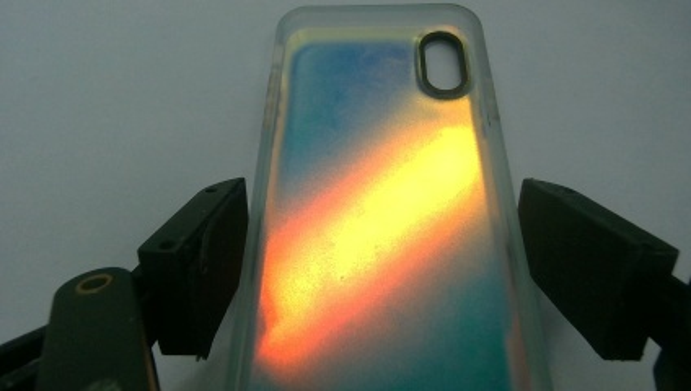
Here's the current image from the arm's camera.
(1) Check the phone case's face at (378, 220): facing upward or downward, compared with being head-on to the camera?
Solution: Upward
